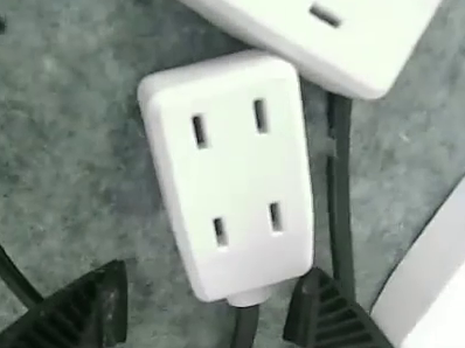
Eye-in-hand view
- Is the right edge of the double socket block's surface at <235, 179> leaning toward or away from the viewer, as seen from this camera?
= away
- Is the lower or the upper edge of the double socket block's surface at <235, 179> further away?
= lower
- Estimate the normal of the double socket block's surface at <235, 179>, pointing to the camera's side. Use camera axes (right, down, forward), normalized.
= [0.31, 0.29, -0.91]
